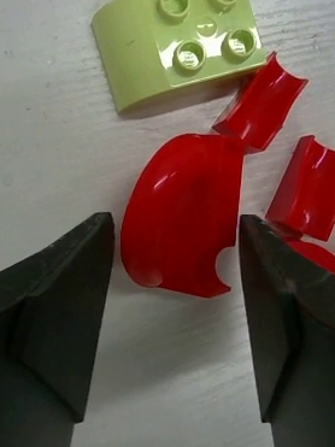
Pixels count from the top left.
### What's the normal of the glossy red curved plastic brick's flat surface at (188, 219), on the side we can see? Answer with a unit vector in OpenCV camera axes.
[0.26, 0.13, -0.96]

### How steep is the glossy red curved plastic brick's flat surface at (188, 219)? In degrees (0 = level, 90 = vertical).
9°

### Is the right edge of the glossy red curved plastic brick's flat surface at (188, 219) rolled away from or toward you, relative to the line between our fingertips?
away

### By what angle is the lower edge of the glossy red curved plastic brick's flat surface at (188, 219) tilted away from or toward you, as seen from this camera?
away by 7°

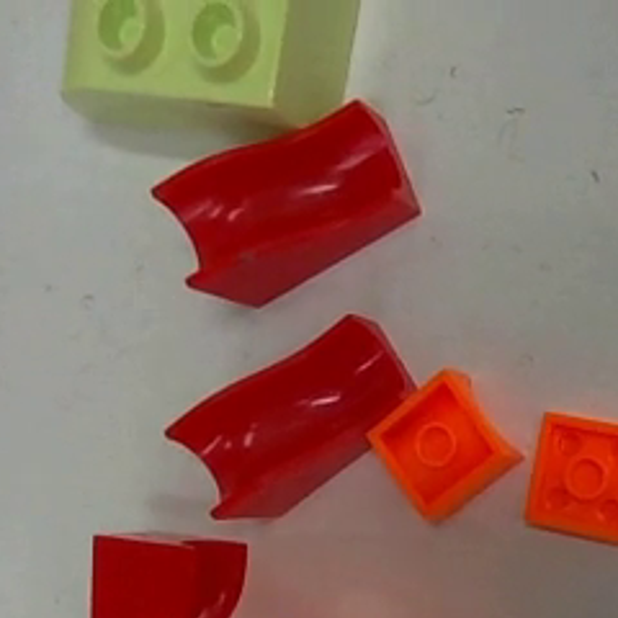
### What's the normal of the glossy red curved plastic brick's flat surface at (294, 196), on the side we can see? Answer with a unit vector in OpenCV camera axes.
[-0.16, -0.17, -0.97]

